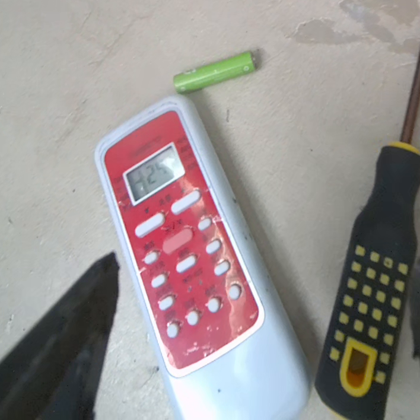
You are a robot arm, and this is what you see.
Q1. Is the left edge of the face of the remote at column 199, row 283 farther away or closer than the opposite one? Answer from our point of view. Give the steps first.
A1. Normal (right, down, forward): (-0.32, 0.00, -0.95)
Result: Farther away

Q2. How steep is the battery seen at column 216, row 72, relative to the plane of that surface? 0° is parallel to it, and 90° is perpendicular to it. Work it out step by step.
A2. Ends: right column 258, row 59; left column 174, row 86
Axis, left to right (right, down, forward): (0.92, -0.22, -0.31)
Other normal: (-0.32, 0.00, -0.95)
Result: 0 degrees

